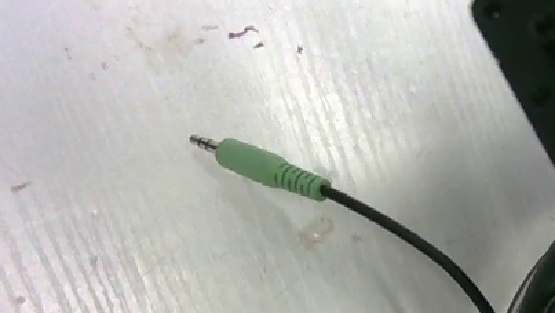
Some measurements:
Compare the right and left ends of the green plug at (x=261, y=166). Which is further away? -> left
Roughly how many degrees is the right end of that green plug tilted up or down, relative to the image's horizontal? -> down by 21°
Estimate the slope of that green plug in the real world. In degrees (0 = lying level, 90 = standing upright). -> 4°
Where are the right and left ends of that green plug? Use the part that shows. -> (x=327, y=191) and (x=189, y=137)
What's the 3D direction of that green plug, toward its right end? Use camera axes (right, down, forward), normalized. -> (0.91, 0.35, -0.21)
